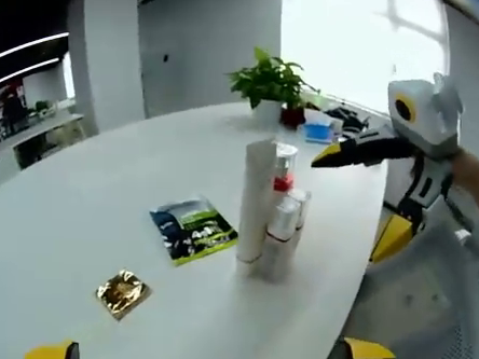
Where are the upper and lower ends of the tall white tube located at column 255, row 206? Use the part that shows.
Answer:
column 262, row 139 and column 245, row 272
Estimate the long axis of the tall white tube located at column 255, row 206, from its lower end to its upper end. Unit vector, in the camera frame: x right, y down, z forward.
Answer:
[0.06, -0.89, -0.45]
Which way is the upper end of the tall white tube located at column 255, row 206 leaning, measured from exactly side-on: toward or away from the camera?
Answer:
Toward the camera.
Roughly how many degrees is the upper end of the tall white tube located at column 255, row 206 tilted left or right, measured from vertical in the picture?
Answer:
7 deg right.
